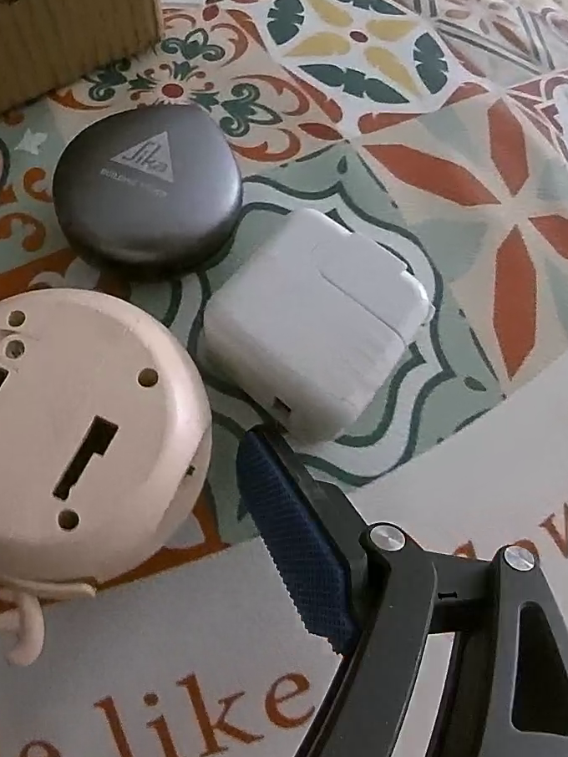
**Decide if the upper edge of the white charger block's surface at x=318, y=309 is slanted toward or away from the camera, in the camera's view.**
Away from the camera.

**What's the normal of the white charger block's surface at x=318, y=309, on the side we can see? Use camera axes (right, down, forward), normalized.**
x=0.12, y=-0.28, z=-0.95

